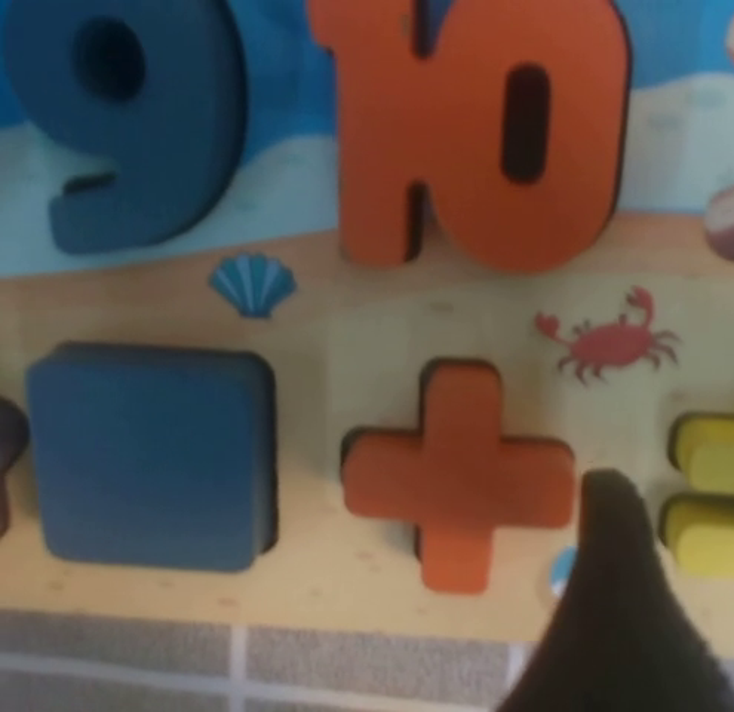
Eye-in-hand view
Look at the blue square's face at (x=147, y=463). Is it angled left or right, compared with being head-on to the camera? left
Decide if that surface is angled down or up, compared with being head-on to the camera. down
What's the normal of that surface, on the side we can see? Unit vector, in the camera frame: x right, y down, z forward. (-0.15, 0.28, -0.95)
